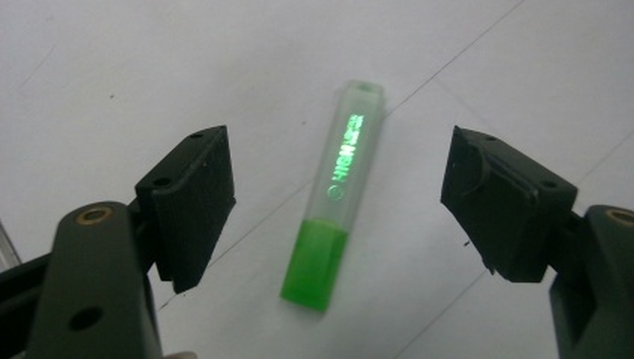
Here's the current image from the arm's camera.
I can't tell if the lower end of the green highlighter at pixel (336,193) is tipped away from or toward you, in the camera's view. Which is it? Toward
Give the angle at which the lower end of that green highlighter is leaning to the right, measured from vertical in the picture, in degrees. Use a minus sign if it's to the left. -17
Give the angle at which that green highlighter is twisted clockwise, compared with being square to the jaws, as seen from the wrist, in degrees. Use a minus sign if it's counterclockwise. 19
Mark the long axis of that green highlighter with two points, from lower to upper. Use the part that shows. (302,304) and (369,82)
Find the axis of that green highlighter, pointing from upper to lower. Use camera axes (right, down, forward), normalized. (-0.30, 0.94, -0.16)
